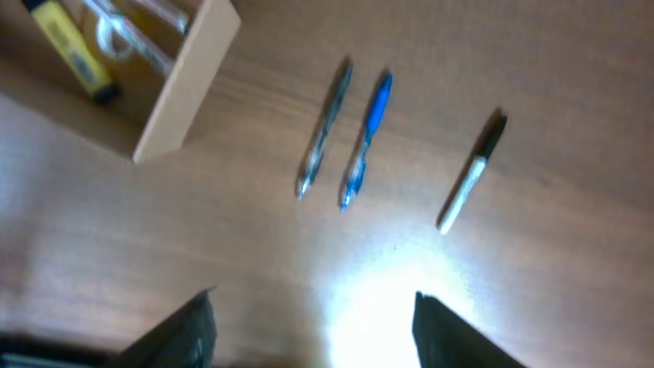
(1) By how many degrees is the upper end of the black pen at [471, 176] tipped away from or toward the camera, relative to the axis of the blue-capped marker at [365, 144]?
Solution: away by 7°
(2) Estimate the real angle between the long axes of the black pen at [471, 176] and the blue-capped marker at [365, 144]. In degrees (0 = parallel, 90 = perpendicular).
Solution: 8°
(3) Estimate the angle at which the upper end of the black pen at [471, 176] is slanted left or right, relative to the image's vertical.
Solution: right by 29°
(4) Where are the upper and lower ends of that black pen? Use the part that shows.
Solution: [505, 114] and [440, 233]
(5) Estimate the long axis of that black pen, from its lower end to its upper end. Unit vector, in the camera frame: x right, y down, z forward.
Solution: x=0.41, y=-0.89, z=-0.19
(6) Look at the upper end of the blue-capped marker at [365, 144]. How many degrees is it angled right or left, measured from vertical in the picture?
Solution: right by 19°
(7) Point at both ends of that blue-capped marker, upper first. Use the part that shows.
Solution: [390, 72] and [342, 212]
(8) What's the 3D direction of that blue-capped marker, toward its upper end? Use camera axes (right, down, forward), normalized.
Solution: x=0.29, y=-0.92, z=-0.27
